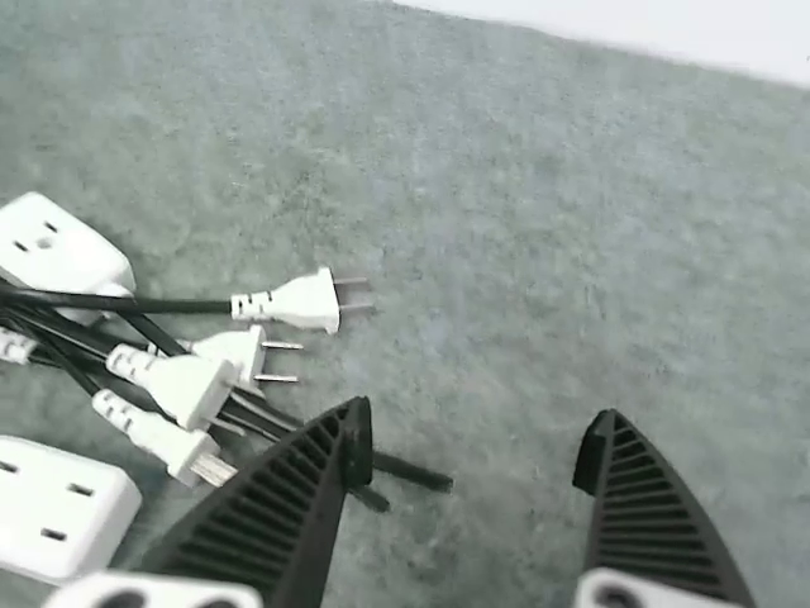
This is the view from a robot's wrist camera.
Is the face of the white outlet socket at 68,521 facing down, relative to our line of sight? no
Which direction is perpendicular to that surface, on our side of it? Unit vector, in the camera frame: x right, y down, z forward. x=0.15, y=-0.50, z=-0.86
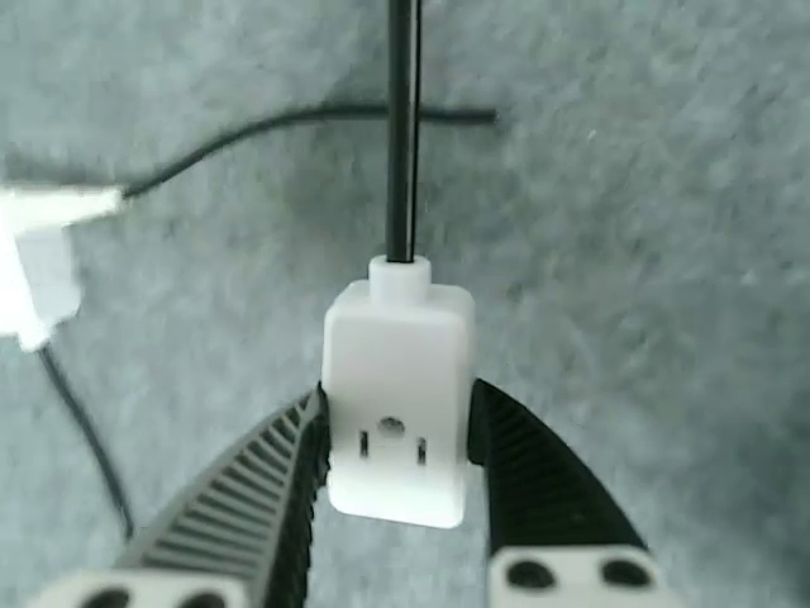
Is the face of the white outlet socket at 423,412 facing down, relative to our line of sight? yes
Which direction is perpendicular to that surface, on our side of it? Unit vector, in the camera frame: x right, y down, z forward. x=-0.19, y=0.20, z=-0.96
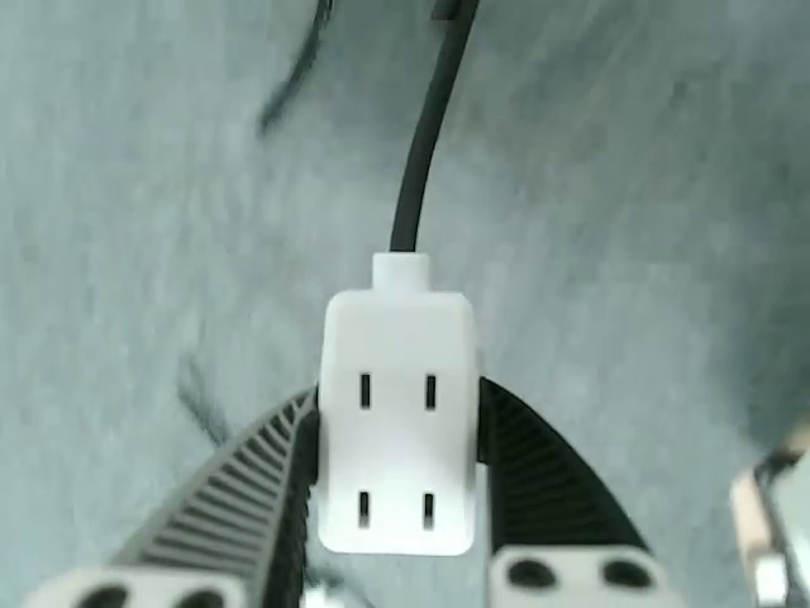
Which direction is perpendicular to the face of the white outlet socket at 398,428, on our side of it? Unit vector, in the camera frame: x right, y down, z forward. x=-0.04, y=-0.02, z=-1.00
